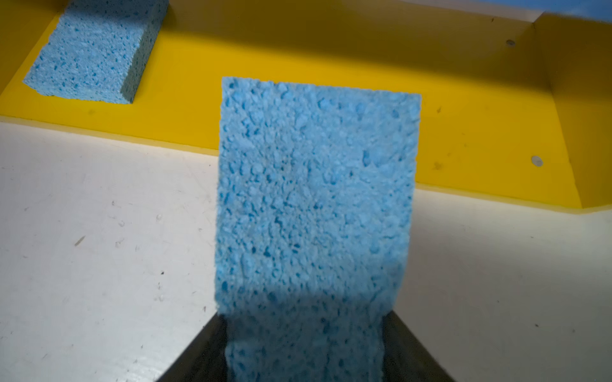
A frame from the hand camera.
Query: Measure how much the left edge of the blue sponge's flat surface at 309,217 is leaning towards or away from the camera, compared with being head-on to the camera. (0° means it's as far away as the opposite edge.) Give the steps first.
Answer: Normal (right, down, forward): (0.00, -0.01, -1.00)
Result: 1 degree towards the camera
